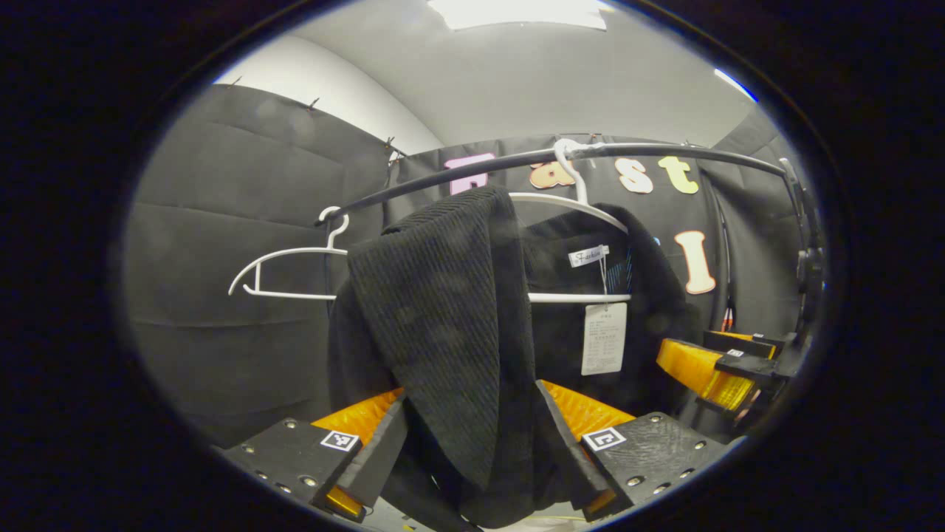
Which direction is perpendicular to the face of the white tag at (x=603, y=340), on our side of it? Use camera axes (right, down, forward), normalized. [-0.24, -0.05, -0.97]
